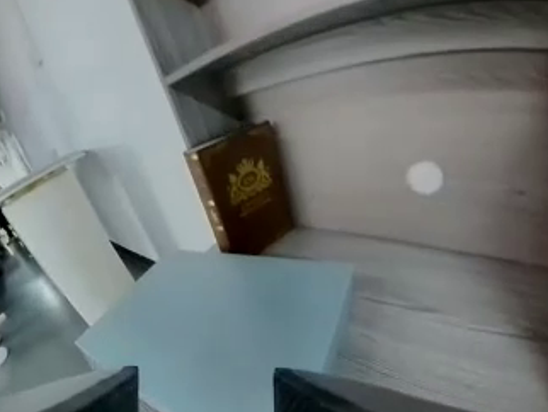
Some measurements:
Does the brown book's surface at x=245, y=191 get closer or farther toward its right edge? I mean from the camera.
Farther.
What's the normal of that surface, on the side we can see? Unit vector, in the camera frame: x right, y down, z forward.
[0.70, 0.14, -0.69]
